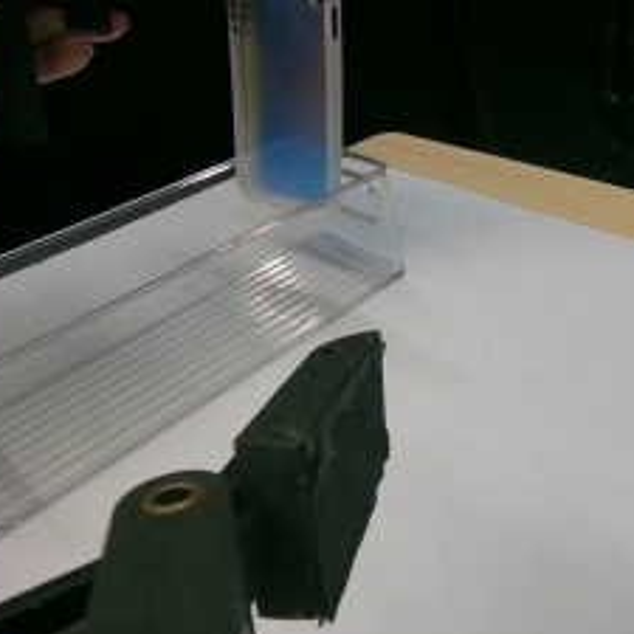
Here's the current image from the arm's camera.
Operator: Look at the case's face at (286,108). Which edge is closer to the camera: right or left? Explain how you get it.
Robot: Normal (right, down, forward): x=-0.68, y=0.34, z=-0.65
Result: The right edge
